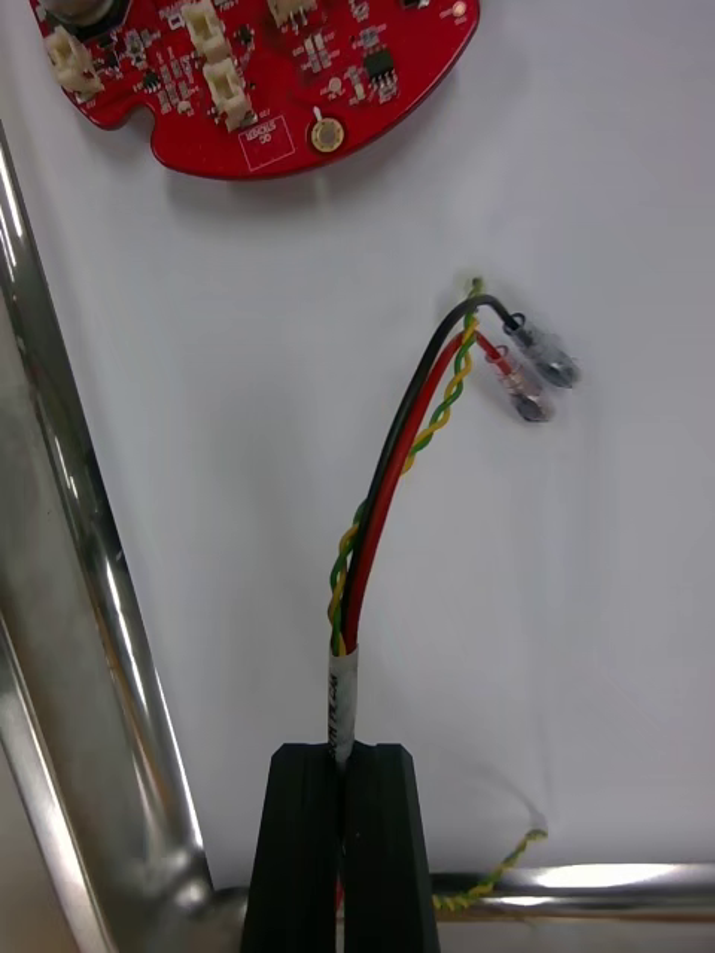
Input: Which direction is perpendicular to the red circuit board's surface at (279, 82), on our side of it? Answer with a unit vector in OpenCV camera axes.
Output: [-0.10, 0.15, -0.98]
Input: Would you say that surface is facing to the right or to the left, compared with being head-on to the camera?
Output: To the left.
